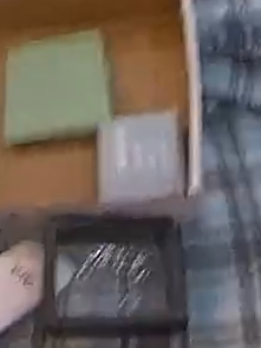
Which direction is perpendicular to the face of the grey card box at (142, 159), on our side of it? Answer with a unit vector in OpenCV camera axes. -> (-0.20, -0.53, -0.83)
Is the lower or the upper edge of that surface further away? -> the upper edge
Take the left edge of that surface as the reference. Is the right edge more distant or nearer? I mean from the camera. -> nearer
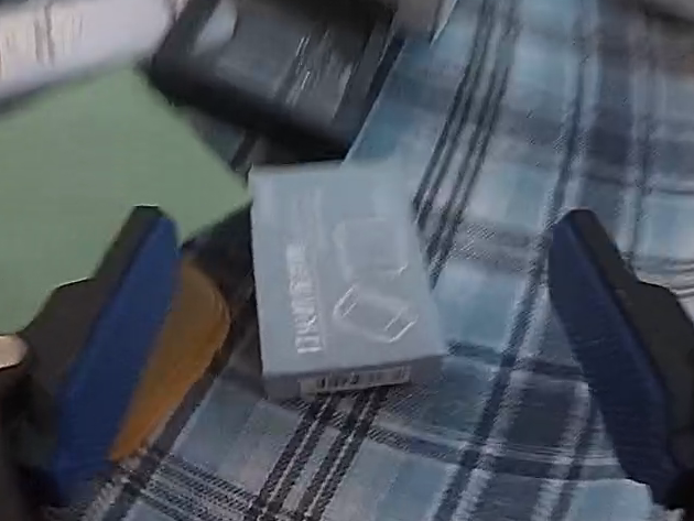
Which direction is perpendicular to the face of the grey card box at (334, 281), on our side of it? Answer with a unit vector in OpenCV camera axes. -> (0.07, -0.47, -0.88)
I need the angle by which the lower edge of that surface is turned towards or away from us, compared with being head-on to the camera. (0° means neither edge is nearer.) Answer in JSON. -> {"direction": "towards", "degrees": 27}
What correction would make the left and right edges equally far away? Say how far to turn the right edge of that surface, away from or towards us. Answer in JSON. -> {"turn": "towards", "degrees": 3}
